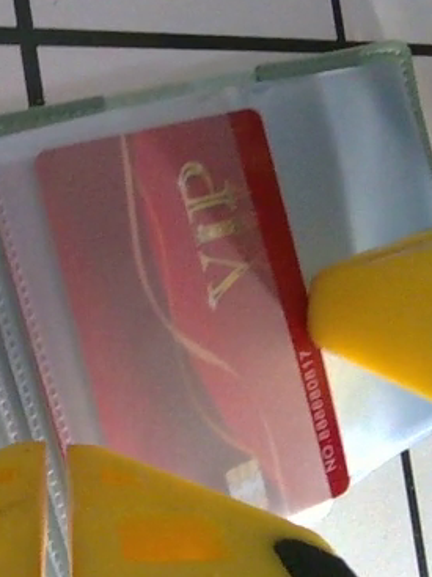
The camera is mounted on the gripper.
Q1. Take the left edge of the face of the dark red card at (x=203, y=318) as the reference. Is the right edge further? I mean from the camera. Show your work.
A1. Normal (right, down, forward): (0.62, -0.01, -0.78)
Result: Yes.

